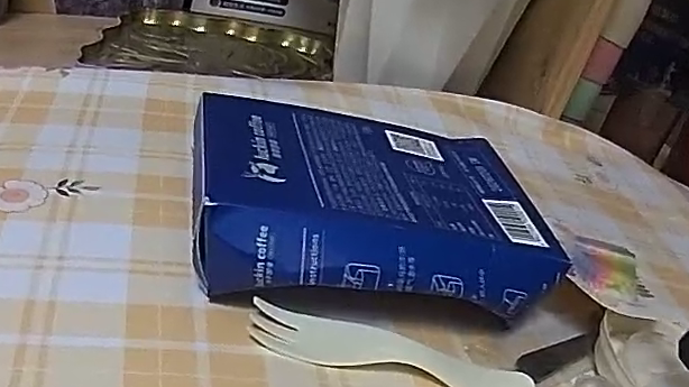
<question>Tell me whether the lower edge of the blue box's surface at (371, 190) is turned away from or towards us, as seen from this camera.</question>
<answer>Towards</answer>
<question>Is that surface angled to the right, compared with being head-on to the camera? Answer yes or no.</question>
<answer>Yes</answer>
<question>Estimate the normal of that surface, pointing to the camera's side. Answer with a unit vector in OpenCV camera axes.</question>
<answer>[0.29, -0.86, -0.42]</answer>
